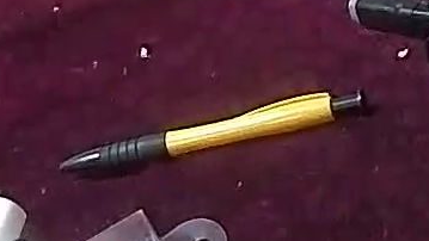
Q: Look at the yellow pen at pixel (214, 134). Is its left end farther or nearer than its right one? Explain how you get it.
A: Ends: left (62, 171); right (367, 97)
Axis, right to left (right, down, forward): [-0.91, 0.22, 0.35]
Result: farther
